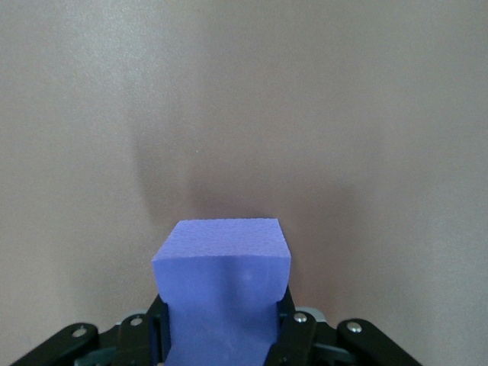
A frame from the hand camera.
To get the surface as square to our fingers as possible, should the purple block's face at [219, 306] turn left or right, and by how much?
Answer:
0 deg.
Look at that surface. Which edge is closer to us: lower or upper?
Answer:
The upper edge.
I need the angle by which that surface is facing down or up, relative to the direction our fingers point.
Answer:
1 deg down.
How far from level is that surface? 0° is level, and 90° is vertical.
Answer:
5 deg.
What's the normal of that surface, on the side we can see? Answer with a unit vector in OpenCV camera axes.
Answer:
[0.00, 0.12, -0.99]
